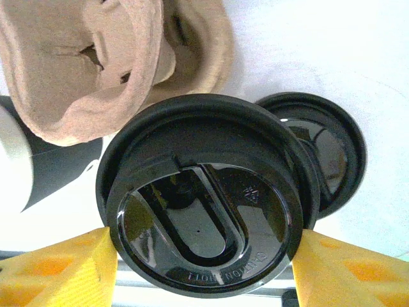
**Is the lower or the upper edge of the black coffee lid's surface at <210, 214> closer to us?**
Upper

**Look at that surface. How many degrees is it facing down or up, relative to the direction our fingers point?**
Up by 2 deg

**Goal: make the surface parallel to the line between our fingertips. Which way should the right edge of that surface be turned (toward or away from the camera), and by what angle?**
Turn it away from the camera by 2 deg

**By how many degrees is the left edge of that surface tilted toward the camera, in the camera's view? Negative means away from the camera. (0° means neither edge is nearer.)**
-1

